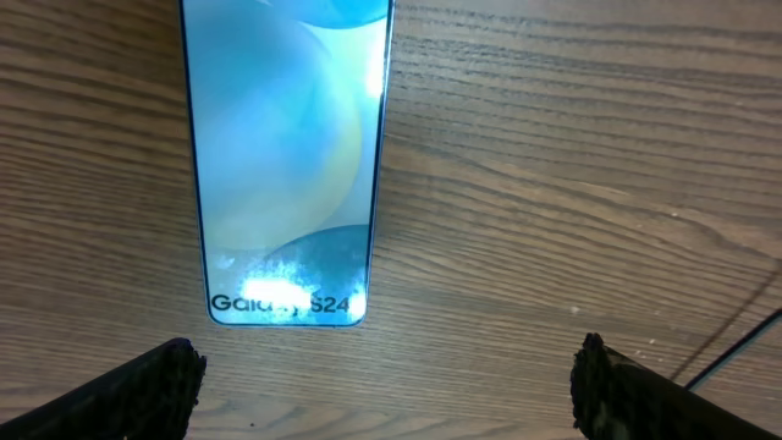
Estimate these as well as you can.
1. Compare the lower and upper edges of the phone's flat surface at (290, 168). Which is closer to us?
Upper.
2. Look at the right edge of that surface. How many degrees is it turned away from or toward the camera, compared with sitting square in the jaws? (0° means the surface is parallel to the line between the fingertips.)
7 degrees away.
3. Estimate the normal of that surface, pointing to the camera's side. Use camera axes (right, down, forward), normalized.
[0.11, 0.40, -0.91]
